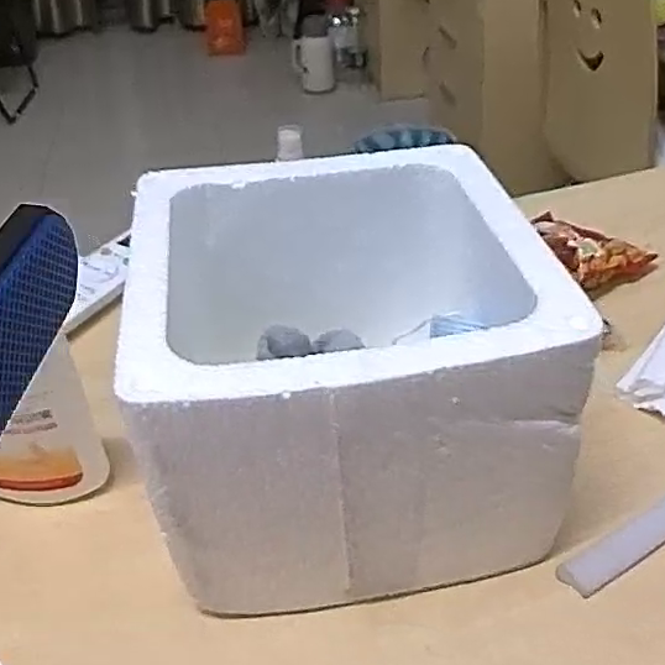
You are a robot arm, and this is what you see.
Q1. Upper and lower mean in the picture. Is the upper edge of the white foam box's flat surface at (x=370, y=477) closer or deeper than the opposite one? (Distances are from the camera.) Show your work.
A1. Normal (right, down, forward): [0.17, 0.63, -0.76]
Result: Closer

